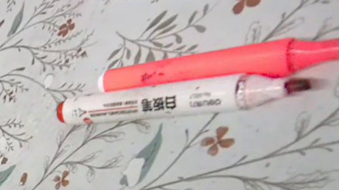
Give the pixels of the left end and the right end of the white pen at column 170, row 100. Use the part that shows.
column 56, row 112 and column 310, row 85
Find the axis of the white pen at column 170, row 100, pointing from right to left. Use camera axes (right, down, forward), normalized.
x=-0.86, y=0.04, z=0.51
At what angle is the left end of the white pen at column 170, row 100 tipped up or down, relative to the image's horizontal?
6 degrees down
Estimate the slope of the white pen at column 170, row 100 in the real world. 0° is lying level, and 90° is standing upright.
1 degree
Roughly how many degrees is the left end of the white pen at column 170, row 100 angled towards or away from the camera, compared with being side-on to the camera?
32 degrees away
